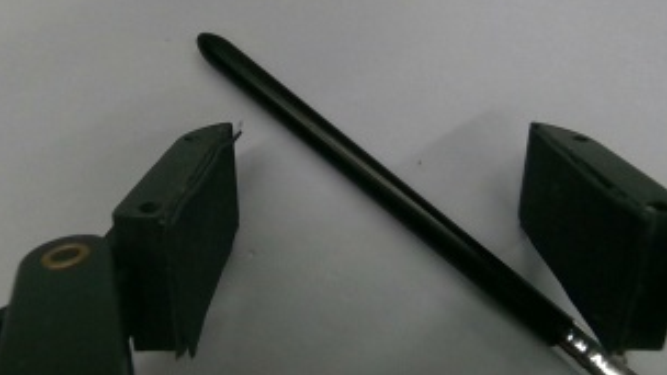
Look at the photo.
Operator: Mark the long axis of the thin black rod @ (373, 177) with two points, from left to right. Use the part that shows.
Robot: (200, 35) and (567, 337)
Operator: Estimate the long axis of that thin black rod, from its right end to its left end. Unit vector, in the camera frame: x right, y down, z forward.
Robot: [-0.76, -0.64, 0.12]
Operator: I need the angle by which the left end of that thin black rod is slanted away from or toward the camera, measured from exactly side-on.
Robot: 5° away from the camera
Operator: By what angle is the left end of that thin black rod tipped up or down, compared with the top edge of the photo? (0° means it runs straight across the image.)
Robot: 40° up
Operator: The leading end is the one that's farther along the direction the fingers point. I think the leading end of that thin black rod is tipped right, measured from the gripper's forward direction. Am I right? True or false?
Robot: False
